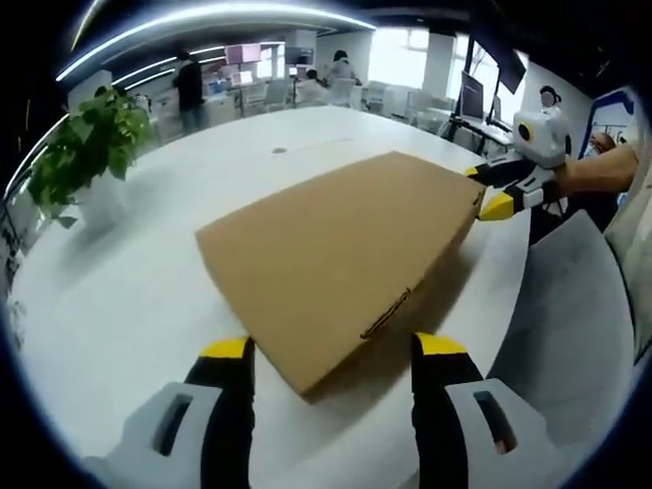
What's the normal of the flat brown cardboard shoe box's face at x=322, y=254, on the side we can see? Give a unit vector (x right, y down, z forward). (-0.04, -0.73, -0.69)
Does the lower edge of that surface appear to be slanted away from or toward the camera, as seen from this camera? Toward the camera.
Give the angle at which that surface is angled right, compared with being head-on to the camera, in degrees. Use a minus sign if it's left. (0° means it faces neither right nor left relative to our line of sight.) -4
